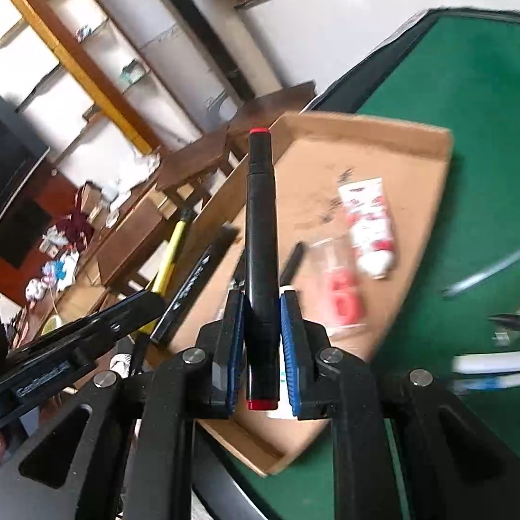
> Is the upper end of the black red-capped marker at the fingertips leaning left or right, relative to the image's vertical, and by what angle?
1 degree left
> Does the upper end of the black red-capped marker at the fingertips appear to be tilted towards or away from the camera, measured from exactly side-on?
Away from the camera
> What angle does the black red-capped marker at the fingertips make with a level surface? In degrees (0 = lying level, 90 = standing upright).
12 degrees
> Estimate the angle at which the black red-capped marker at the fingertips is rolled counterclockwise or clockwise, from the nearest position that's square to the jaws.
1 degree counterclockwise
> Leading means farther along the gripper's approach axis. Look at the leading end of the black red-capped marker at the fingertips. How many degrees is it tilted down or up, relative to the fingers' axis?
48 degrees up
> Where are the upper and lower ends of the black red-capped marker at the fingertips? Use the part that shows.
260,128 and 263,411
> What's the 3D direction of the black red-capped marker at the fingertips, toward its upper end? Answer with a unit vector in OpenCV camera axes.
(-0.01, -0.94, 0.33)
